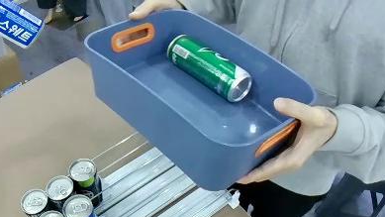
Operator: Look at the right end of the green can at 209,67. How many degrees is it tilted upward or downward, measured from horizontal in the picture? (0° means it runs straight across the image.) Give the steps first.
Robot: Ends: right 246,95; left 170,42
Result: Downward by 35 degrees
